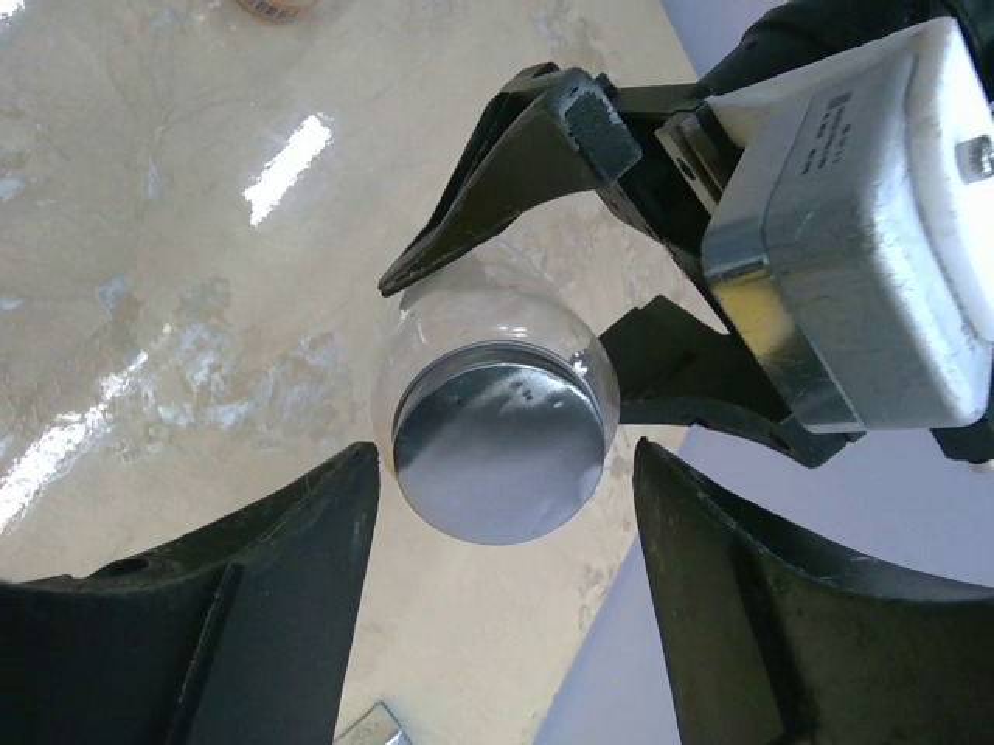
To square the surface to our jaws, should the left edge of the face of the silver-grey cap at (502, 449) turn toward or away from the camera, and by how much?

turn it 5 deg away from the camera

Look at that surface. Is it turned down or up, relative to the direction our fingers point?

up

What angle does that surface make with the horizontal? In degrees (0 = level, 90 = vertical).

37 deg

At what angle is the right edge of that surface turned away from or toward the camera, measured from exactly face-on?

5 deg away

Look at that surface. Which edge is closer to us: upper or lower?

upper

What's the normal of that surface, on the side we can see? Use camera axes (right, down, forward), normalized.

x=0.07, y=0.40, z=-0.91

